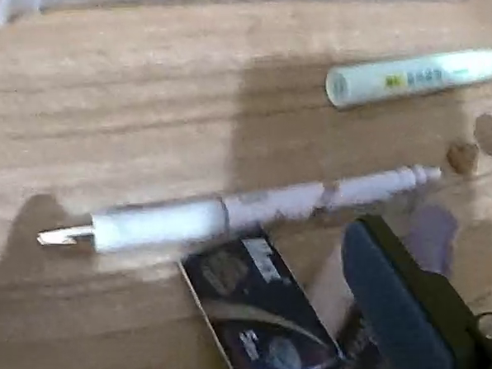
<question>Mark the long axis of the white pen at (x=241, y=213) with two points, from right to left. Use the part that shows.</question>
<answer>(x=441, y=170) and (x=38, y=240)</answer>
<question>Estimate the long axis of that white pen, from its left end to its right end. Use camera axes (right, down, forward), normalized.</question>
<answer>x=0.90, y=-0.13, z=0.41</answer>
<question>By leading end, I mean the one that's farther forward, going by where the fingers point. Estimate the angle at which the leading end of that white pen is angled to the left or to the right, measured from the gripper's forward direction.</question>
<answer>75 degrees right</answer>
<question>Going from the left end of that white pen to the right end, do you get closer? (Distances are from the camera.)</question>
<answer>No</answer>
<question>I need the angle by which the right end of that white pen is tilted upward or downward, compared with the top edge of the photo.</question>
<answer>10 degrees up</answer>
